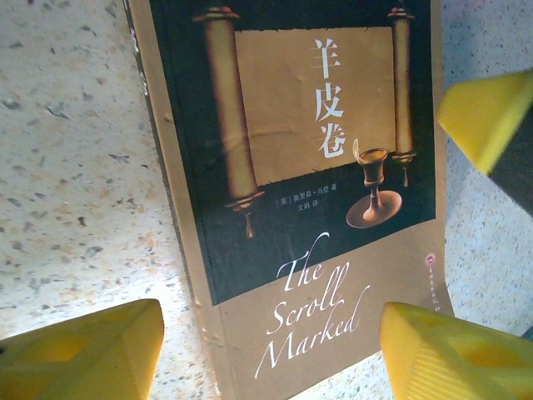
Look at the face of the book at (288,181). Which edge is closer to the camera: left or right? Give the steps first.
Normal (right, down, forward): x=0.47, y=0.18, z=-0.86
Result: Left
